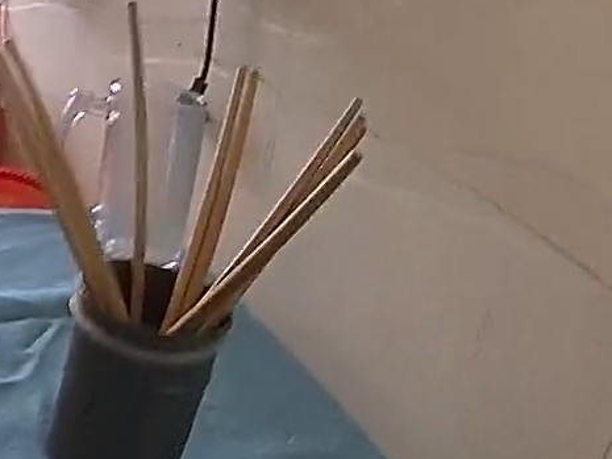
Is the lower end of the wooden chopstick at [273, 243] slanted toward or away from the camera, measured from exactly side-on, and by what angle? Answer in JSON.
{"direction": "toward", "degrees": 5}
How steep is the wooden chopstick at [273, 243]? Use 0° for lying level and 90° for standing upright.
54 degrees
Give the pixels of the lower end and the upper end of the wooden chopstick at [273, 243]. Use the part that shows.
[183, 333] and [358, 149]
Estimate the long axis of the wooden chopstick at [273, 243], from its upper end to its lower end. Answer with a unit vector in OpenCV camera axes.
x=-0.71, y=0.69, z=-0.13
